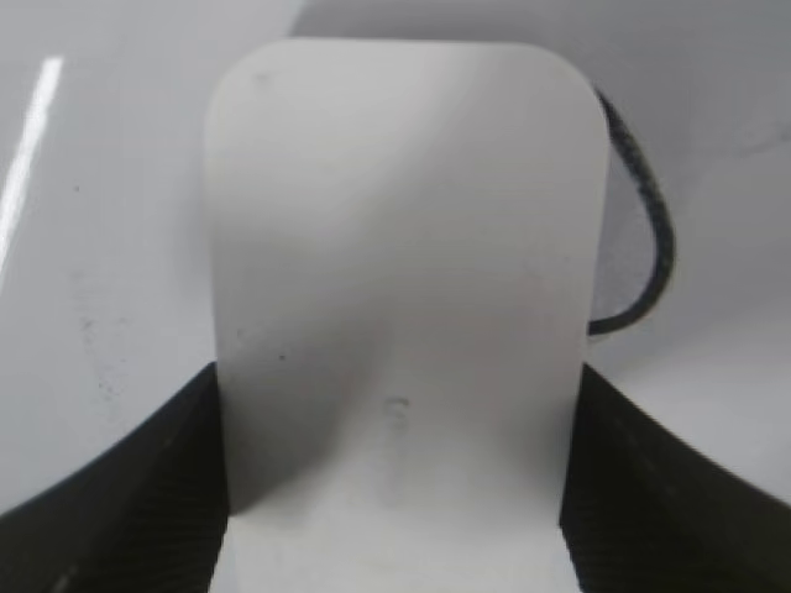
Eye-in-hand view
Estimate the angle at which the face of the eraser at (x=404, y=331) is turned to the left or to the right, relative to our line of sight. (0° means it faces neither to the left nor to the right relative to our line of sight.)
1° left

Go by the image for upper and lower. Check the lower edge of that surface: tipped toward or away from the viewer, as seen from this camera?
away

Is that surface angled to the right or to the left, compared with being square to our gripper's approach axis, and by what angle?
3° left

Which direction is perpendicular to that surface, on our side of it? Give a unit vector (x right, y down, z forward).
(-0.03, 0.27, -0.96)

